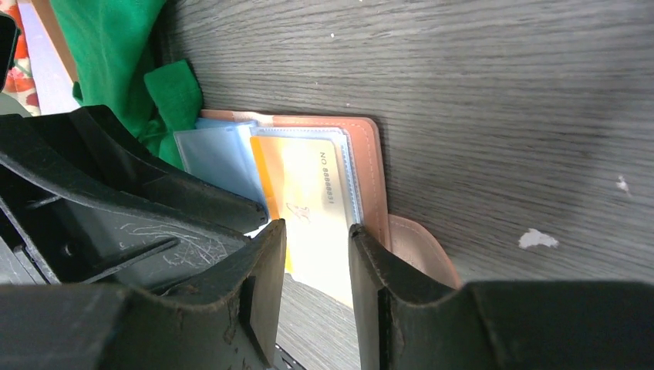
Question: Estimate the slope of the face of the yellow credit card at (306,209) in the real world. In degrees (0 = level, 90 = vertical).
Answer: 5 deg

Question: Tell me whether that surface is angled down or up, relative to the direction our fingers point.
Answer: Up

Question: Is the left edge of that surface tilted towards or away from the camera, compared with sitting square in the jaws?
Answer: Away from the camera

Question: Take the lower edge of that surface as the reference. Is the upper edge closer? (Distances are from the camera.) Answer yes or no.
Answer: Yes

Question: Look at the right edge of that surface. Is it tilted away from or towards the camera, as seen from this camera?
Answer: Towards the camera

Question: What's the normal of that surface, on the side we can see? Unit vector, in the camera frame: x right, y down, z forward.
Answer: x=-0.62, y=0.40, z=-0.67

